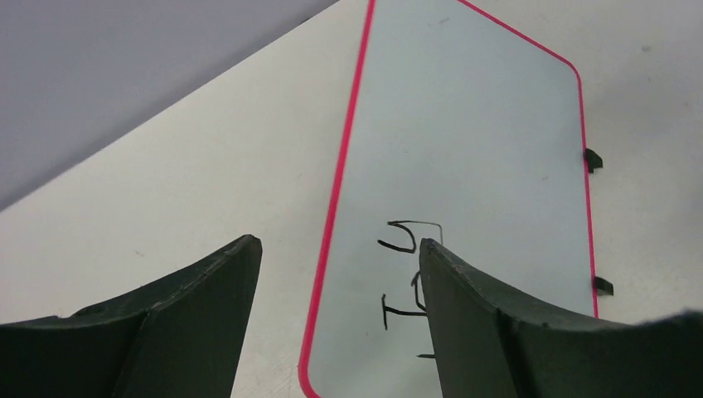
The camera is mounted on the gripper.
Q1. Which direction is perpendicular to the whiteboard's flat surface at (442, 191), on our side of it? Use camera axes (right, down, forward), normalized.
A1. [0.41, -0.26, -0.87]

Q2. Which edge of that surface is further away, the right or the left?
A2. right

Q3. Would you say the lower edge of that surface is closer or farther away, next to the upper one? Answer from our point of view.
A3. closer

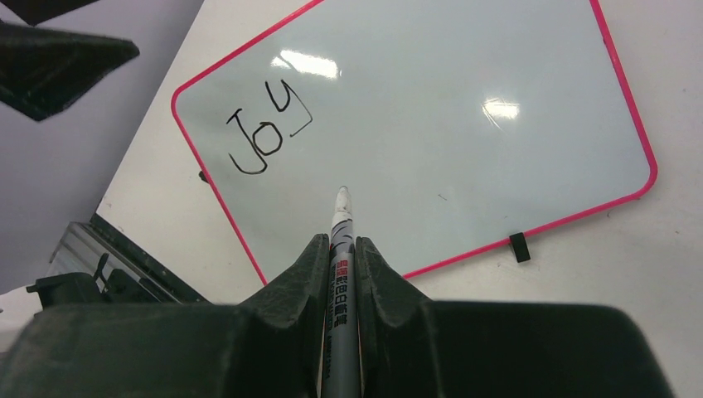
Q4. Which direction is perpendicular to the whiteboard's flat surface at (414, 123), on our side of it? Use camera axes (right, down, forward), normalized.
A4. [-0.21, 0.25, -0.95]

